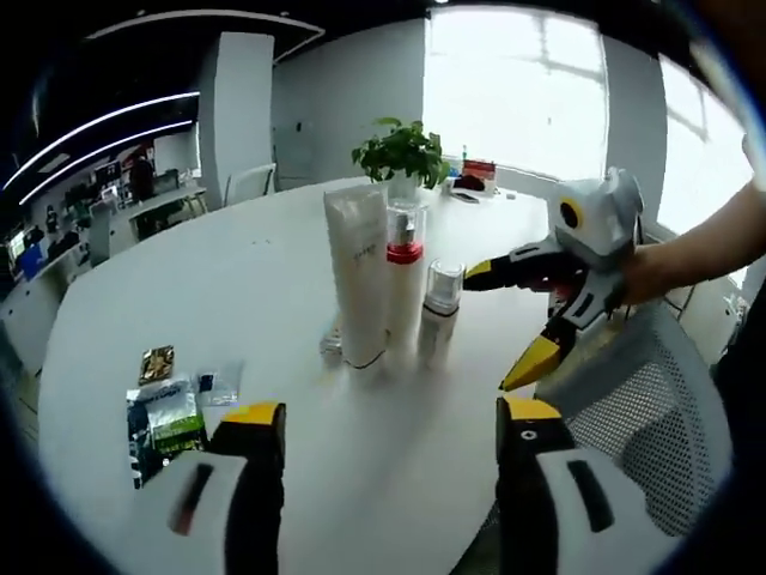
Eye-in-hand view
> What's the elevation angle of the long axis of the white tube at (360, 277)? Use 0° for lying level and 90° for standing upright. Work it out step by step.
Ends: lower (366, 369); upper (356, 185)
Axis, upper to lower (right, down, forward): [0.01, 0.87, 0.49]
Up: [0.03, -0.85, -0.53]
Result: 87°
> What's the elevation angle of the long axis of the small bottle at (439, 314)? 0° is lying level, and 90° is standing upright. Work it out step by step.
Ends: upper (449, 261); lower (427, 367)
Axis, lower to upper (right, down, forward): [0.05, -0.88, -0.47]
Up: [0.03, -0.85, -0.53]
Result: 86°
